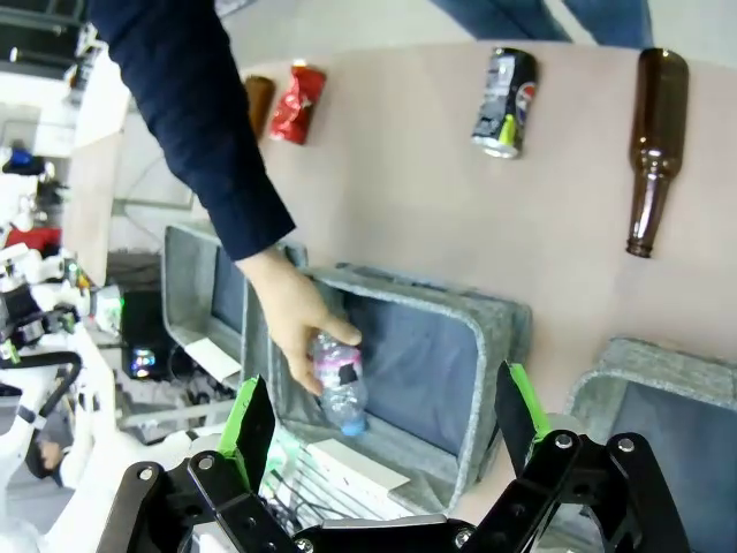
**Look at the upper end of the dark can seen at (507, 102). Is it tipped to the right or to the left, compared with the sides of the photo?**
Right

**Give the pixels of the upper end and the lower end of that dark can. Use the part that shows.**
(517, 49) and (495, 156)

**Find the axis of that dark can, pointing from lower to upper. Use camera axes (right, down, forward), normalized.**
(0.23, -0.96, -0.18)

